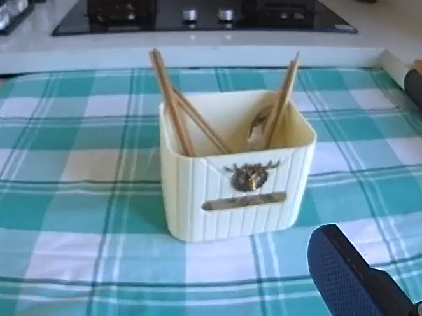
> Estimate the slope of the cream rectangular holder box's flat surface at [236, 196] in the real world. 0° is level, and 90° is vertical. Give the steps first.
Normal (right, down, forward): [0.20, 0.61, -0.77]
Up: [0.04, -0.79, -0.61]
Result: 90°
